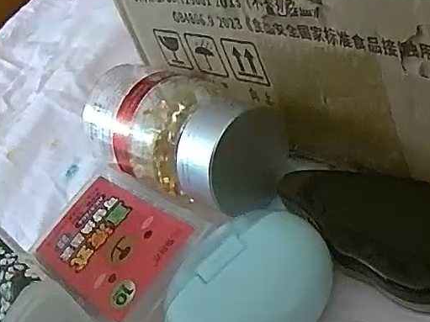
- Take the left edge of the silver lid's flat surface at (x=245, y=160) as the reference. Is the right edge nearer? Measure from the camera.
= no
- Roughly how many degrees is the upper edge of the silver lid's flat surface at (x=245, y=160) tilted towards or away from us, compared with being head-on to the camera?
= 16 degrees towards us
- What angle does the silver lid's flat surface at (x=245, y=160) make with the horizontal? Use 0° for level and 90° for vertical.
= 87 degrees
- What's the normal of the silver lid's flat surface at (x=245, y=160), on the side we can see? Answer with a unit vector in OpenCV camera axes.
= (0.60, 0.21, -0.77)
